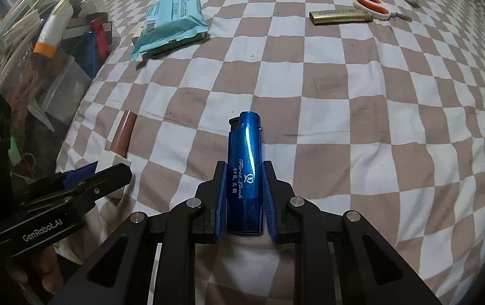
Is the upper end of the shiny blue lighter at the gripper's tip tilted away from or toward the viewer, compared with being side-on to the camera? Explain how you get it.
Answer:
Ends: upper (245, 111); lower (244, 234)
Axis, lower to upper (right, down, forward): [0.02, -0.95, 0.32]
Result: away
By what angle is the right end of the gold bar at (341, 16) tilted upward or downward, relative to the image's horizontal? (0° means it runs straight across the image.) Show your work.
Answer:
Ends: right (373, 15); left (309, 18)
Result: up by 3°
